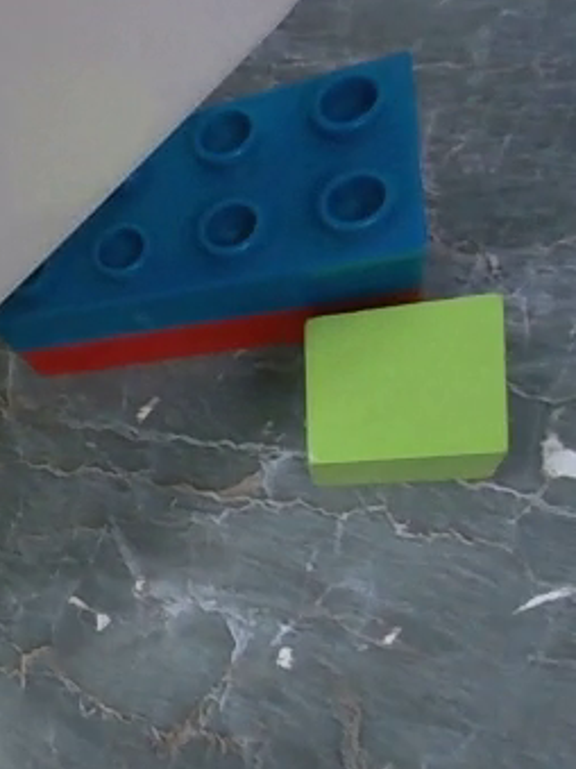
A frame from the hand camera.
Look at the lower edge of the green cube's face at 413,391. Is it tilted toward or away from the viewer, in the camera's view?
toward the viewer
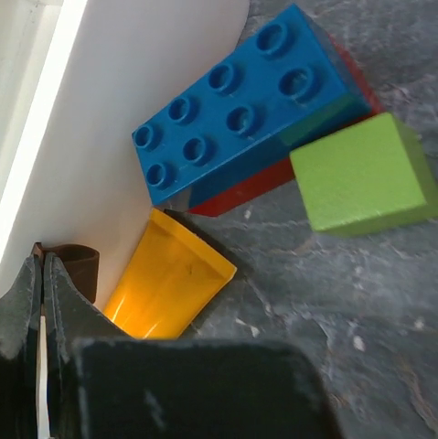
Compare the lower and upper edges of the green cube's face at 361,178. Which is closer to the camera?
the lower edge
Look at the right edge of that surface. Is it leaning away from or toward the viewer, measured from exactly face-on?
toward the viewer
